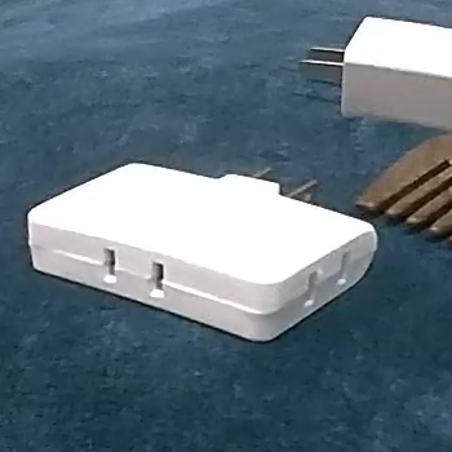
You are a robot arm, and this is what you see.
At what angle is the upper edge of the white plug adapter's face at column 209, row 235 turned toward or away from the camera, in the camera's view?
away by 60 degrees
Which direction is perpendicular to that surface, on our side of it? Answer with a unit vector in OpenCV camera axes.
(-0.04, -0.87, -0.49)
